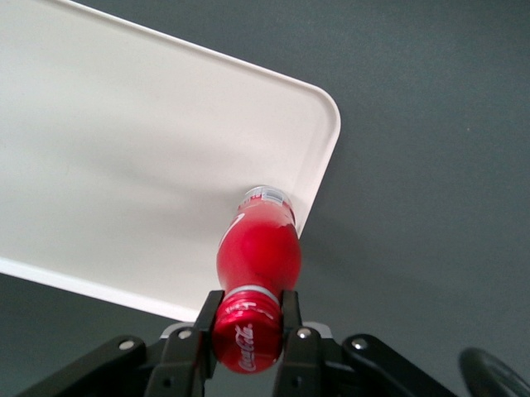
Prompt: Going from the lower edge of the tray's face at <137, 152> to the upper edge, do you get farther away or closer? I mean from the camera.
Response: closer

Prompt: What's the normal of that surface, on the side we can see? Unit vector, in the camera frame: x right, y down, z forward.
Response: [0.01, 0.29, -0.96]

